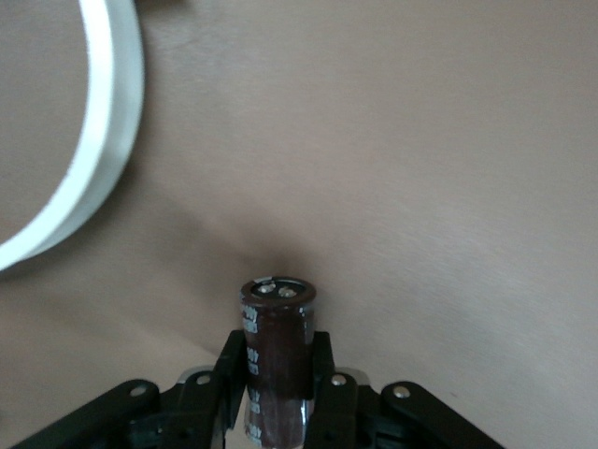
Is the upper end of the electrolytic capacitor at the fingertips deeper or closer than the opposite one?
Closer.

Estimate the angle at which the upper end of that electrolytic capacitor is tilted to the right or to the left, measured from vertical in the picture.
1 deg right.

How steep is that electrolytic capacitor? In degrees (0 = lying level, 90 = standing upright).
3 deg.

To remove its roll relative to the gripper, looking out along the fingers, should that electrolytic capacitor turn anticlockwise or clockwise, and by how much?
Turn it 2 deg anticlockwise.

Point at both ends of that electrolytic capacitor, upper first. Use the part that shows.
281,277 and 279,448

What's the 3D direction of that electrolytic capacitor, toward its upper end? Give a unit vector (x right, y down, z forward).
[0.02, -0.99, -0.15]

